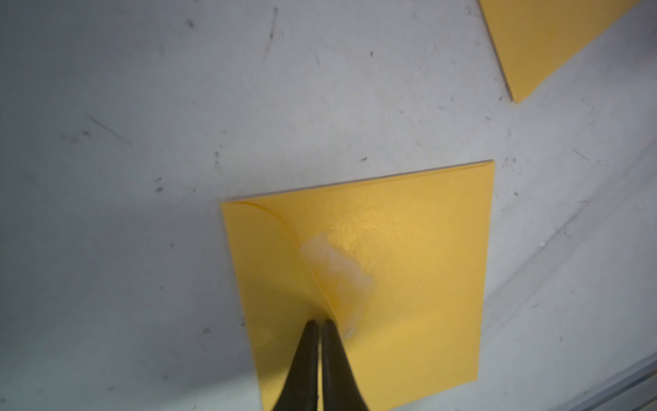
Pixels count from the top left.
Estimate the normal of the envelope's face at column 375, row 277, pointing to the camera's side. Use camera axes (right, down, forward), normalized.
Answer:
x=0.21, y=0.26, z=-0.94
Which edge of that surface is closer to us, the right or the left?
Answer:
The left edge
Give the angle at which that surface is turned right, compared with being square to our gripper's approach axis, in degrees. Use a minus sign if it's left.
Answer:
11
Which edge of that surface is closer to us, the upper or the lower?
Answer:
The upper edge
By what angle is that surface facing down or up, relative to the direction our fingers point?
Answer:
Up by 12°
